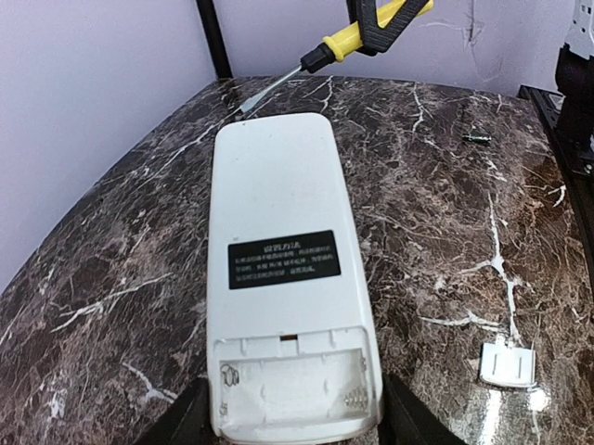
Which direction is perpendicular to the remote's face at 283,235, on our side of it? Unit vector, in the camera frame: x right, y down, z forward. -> [-0.09, -0.50, -0.86]
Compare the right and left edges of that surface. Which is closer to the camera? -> the right edge
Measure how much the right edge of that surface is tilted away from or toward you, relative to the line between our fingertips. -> 5 degrees toward me
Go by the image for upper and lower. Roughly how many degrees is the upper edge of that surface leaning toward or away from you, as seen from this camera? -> 28 degrees away from me
